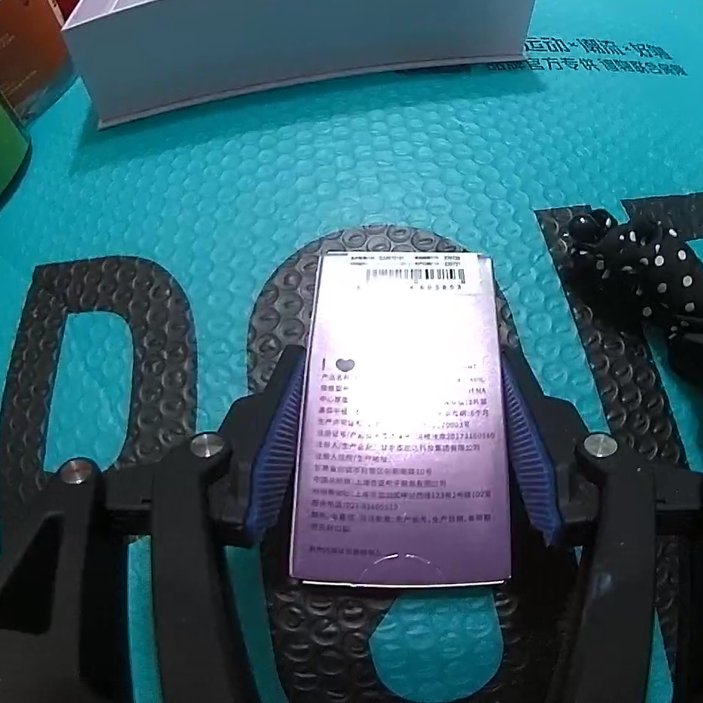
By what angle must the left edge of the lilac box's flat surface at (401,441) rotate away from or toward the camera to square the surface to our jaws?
Turn it 2 degrees away from the camera
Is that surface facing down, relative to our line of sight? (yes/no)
No
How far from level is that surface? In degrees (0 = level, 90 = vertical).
1 degree
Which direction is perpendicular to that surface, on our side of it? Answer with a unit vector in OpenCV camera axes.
[-0.04, -0.35, -0.94]
